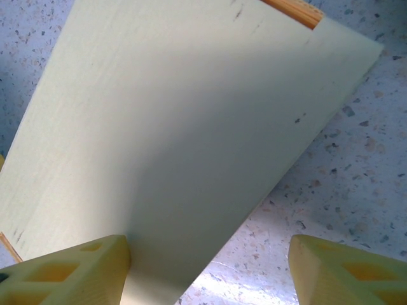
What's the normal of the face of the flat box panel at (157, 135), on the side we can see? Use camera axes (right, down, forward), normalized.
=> x=-0.33, y=0.09, z=-0.94
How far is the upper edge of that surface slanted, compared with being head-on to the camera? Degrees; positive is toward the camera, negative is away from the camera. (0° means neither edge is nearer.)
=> 2
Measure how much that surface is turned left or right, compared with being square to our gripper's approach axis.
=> 19° left
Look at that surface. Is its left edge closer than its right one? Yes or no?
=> no
